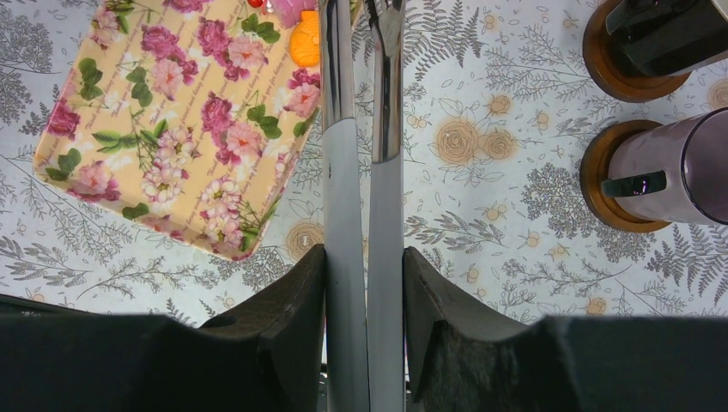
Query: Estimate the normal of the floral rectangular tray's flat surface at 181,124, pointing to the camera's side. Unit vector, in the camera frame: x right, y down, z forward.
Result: (0.03, 0.00, -1.00)
